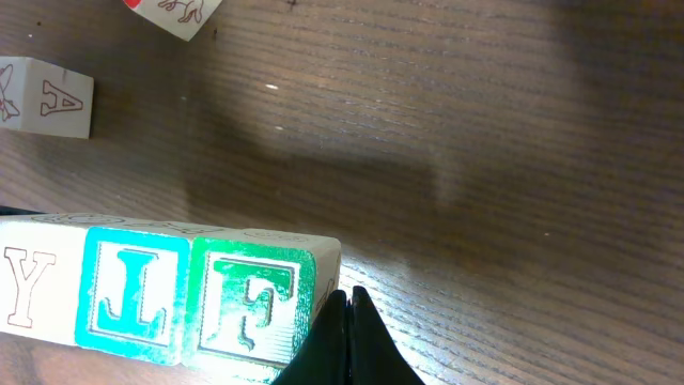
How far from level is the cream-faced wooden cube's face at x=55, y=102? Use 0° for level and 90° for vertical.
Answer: 88 degrees
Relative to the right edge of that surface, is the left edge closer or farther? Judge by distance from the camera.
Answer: Closer
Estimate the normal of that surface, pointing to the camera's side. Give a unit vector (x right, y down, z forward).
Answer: [0.97, 0.11, -0.23]
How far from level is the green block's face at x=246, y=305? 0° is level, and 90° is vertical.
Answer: 6 degrees
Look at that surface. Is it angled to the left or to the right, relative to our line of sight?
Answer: To the left
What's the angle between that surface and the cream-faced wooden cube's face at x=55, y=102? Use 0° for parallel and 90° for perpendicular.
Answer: 86 degrees
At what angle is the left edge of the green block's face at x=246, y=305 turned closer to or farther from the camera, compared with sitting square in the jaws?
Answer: 9 degrees farther from the camera
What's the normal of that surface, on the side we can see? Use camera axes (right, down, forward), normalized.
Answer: [-0.16, -0.04, -0.99]
